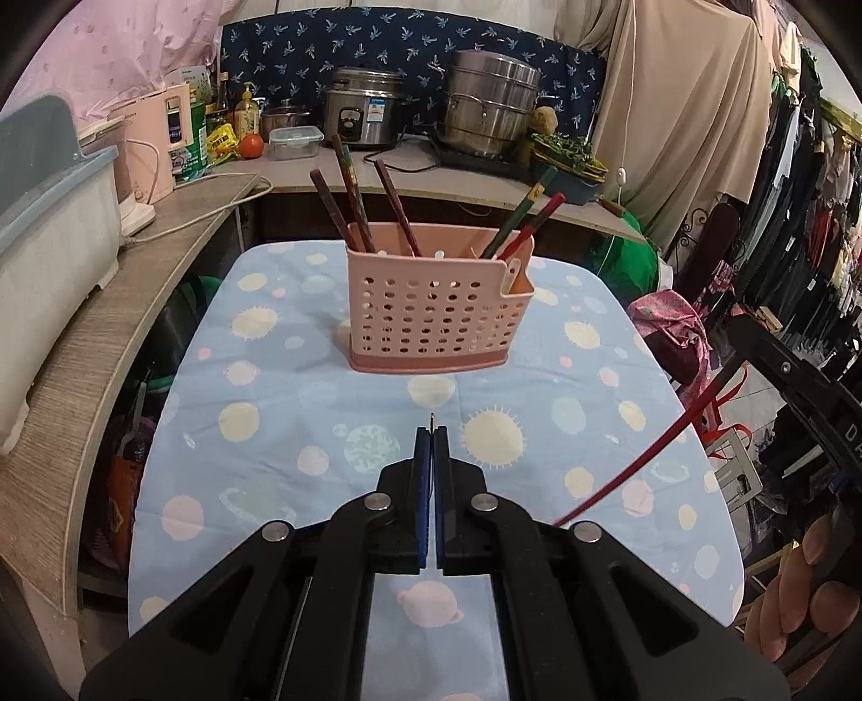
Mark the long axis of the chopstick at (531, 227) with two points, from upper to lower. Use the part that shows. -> (563, 195) and (500, 261)
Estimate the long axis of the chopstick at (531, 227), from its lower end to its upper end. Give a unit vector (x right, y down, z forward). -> x=0.57, y=-0.58, z=-0.59
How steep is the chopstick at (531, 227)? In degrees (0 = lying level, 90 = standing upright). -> 64°.
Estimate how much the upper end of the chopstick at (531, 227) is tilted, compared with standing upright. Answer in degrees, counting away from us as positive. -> 11
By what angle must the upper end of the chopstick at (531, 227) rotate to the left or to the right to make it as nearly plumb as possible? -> Turn it left by 24°.
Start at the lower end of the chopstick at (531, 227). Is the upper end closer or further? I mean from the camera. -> Closer.
